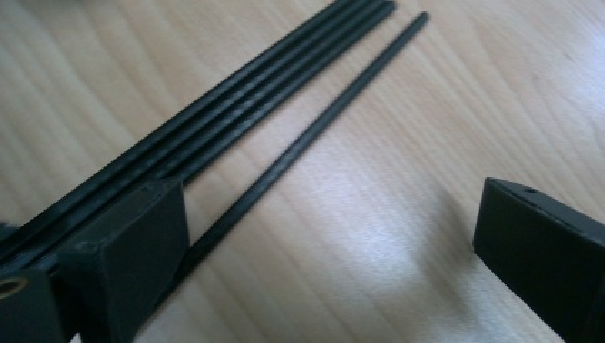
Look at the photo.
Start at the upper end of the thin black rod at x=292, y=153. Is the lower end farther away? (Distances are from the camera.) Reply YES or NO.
NO
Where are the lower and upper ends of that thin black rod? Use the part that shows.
x=161, y=290 and x=426, y=14
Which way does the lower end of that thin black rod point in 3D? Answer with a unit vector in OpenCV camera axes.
x=-0.66, y=0.71, z=-0.24
